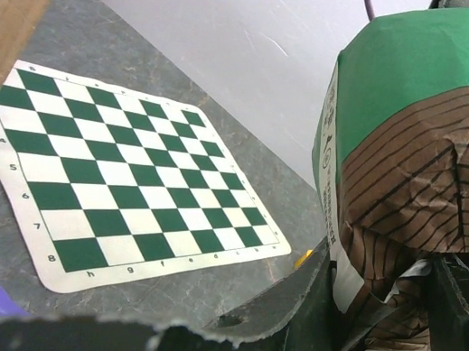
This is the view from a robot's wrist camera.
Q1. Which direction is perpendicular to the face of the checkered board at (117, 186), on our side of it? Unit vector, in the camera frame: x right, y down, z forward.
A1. [0.55, -0.67, -0.50]

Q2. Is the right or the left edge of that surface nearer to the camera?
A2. the left edge

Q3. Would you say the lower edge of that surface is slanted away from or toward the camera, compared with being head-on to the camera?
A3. toward the camera

